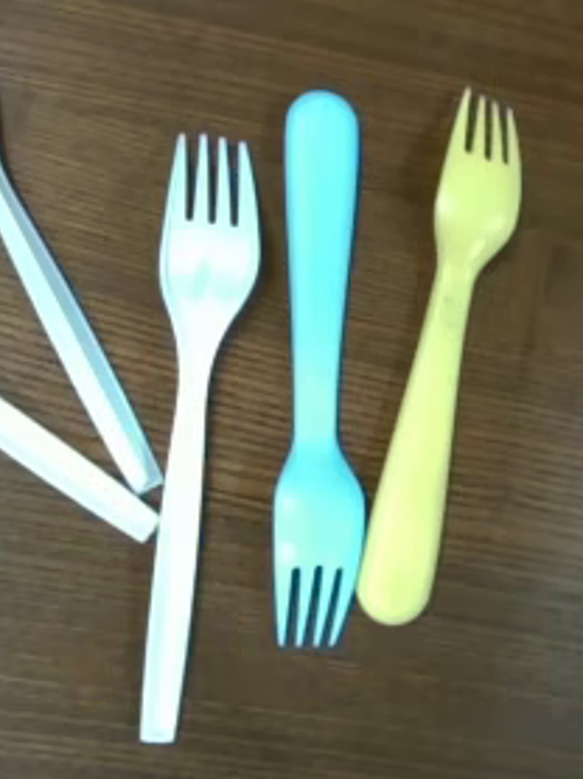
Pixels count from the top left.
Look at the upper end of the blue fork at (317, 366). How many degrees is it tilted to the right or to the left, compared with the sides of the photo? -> 0 degrees
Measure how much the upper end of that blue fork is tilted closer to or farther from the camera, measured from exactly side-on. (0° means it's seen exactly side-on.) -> farther by 7 degrees
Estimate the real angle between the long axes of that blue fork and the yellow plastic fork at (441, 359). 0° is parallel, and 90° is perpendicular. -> 13 degrees
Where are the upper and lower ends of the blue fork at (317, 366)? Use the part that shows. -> (318, 93) and (316, 647)
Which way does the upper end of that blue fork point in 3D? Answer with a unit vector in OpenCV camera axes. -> x=0.01, y=-1.00, z=0.08
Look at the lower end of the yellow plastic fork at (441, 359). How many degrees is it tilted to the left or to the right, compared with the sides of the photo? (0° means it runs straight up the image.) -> left by 12 degrees
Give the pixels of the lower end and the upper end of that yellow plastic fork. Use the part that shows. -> (383, 623) and (497, 95)
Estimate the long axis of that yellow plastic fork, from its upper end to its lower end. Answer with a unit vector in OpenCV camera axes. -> x=-0.23, y=0.97, z=-0.07
